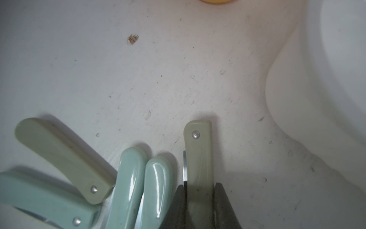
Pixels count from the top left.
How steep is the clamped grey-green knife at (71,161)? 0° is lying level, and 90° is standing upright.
2 degrees

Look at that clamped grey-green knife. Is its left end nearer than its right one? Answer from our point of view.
no

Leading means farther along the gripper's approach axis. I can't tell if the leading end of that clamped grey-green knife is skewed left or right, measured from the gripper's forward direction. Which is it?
left

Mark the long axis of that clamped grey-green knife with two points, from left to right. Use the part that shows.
(26,118) and (107,196)

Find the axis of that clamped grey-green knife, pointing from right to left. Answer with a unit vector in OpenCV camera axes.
x=-0.79, y=-0.59, z=0.16

